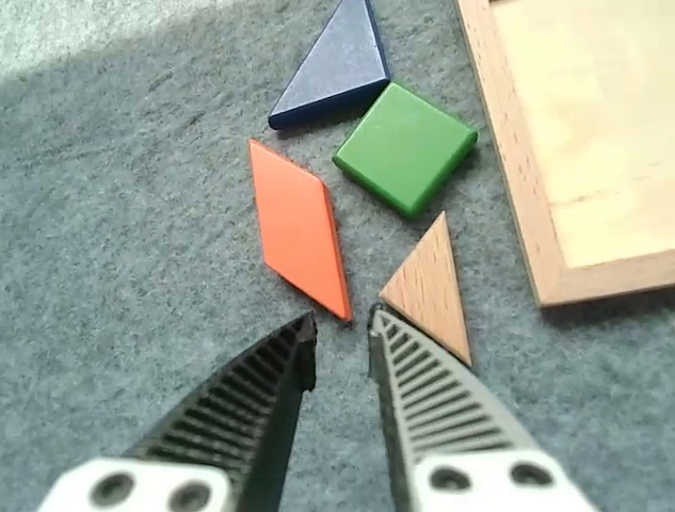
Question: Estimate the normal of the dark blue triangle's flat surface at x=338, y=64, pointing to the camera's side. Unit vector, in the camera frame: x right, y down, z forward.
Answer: x=-0.24, y=-0.21, z=-0.95

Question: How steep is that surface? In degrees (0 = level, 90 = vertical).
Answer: 1°

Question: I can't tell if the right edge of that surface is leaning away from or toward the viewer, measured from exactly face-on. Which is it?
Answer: toward

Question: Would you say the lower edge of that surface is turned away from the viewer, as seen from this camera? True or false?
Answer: false

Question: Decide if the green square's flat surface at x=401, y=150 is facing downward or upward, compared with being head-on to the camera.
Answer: up

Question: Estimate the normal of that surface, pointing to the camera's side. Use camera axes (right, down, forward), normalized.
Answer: x=-0.24, y=-0.21, z=-0.95

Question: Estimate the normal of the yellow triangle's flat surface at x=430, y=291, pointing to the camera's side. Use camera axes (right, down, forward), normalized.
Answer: x=-0.24, y=-0.21, z=-0.95

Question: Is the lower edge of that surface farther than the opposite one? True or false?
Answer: false

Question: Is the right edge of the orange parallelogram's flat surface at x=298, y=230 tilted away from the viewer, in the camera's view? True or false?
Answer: false

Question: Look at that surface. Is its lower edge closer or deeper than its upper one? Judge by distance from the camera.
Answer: closer

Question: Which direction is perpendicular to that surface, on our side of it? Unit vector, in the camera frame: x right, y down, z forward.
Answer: x=-0.25, y=-0.20, z=-0.95

